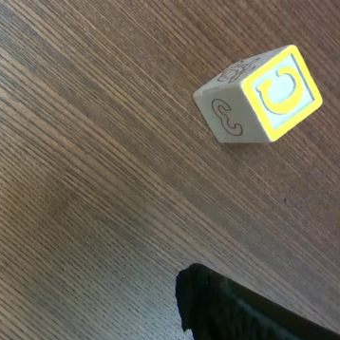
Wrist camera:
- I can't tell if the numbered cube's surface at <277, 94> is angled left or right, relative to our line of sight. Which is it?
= right
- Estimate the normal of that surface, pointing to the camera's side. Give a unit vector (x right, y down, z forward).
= (0.47, 0.04, -0.88)
